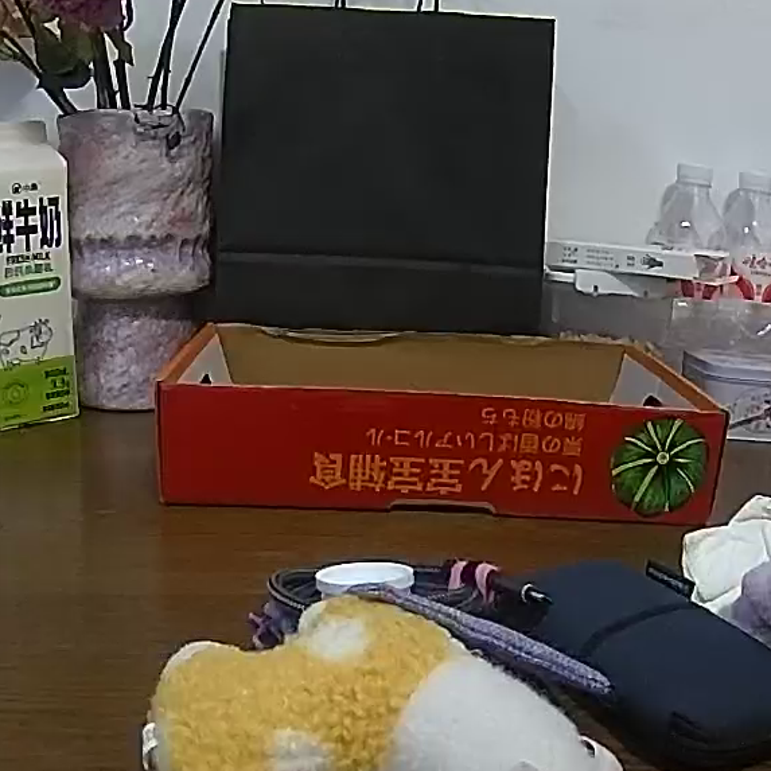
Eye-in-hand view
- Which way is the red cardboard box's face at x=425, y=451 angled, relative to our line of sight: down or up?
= down
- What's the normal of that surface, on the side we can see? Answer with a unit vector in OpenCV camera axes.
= x=0.03, y=0.25, z=-0.97
